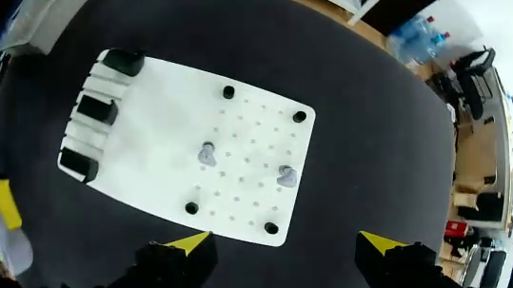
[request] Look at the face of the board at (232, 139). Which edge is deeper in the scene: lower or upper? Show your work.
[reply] Normal (right, down, forward): x=0.16, y=-0.18, z=-0.97
Result: upper
